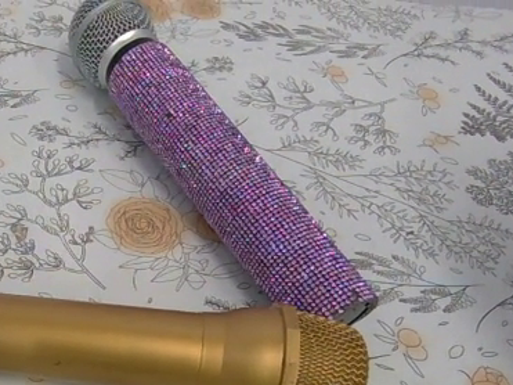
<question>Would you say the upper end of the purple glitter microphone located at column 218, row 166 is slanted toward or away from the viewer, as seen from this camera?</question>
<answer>Away</answer>
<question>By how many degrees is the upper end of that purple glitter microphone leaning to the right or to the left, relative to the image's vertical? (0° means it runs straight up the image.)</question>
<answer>Left by 39°</answer>
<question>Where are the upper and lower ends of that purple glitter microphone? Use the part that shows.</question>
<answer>column 82, row 3 and column 348, row 326</answer>
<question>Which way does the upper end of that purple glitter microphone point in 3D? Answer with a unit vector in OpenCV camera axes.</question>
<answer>(-0.58, -0.69, 0.43)</answer>
